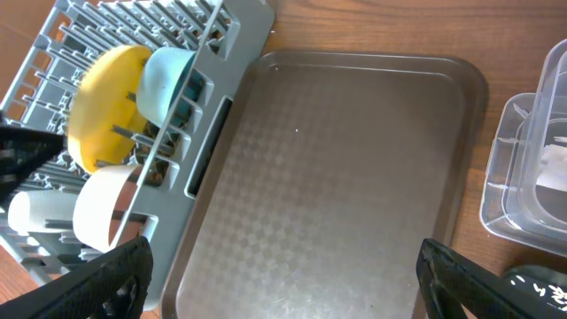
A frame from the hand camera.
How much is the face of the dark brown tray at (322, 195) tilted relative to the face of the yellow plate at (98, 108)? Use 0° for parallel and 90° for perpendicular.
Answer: 70°.
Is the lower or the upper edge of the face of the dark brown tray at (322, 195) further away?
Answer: The upper edge.
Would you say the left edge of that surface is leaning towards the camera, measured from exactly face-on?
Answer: No.
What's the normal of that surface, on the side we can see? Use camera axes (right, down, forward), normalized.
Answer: (-0.41, -0.28, -0.87)
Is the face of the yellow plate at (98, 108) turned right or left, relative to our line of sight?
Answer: Right.
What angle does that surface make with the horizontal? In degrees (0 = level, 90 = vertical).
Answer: 70°.
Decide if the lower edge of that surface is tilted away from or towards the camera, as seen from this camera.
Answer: Away from the camera.
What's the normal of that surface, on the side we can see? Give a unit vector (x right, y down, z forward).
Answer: (0.91, 0.39, -0.17)
